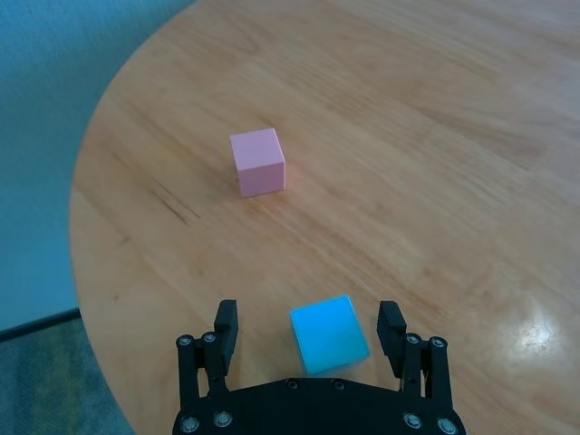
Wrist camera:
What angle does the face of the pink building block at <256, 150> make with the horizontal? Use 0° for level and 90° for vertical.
1°
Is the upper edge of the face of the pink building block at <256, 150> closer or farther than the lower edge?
farther
